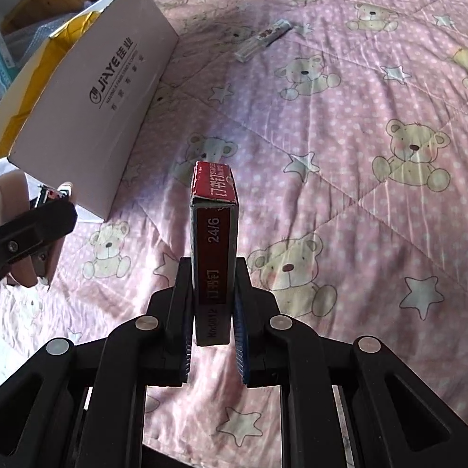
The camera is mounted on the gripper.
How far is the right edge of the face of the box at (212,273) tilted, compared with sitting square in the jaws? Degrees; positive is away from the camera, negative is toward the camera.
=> 2
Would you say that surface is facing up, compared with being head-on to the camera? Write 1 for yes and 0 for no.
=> 0
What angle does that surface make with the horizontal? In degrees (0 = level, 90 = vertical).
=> 57°
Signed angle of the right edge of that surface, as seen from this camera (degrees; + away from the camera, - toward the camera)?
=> 4
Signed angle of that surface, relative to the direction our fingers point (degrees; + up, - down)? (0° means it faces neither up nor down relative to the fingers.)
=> -5
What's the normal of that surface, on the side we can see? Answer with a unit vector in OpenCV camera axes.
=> [0.12, 0.48, -0.87]
